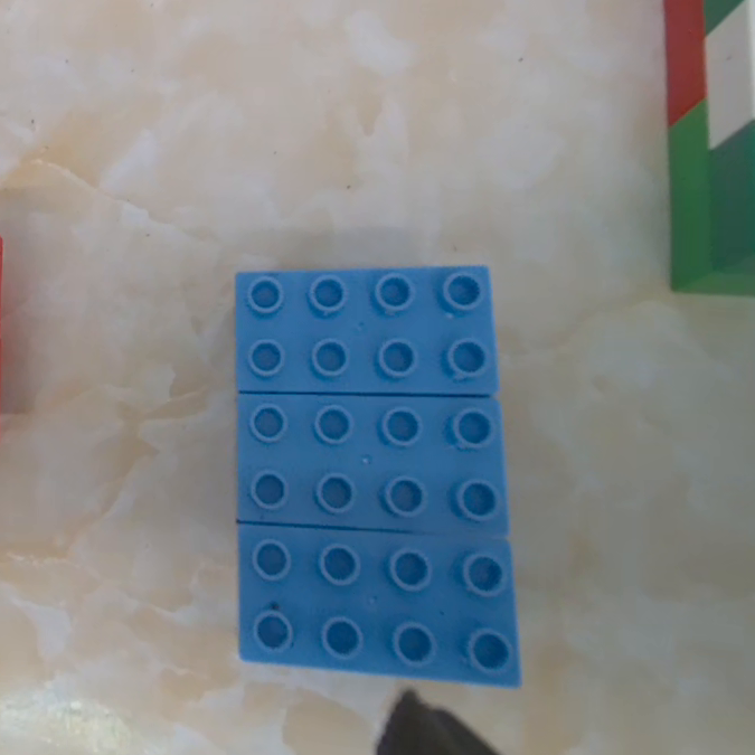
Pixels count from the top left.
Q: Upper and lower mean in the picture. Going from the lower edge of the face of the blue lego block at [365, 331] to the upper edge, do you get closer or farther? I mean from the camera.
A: farther
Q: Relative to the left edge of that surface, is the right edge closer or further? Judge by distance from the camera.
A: further
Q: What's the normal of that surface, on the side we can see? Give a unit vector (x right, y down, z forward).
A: [0.18, -0.20, -0.96]
